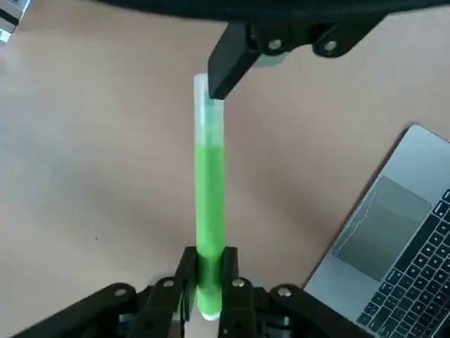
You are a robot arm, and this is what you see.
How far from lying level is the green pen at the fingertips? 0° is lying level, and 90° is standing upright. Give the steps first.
Ends: lower [209, 320]; upper [209, 74]
Axis, upper to lower (right, down, forward): (-0.01, 1.00, 0.10)
Up: (-0.07, 0.07, -0.99)
Result: 2 deg
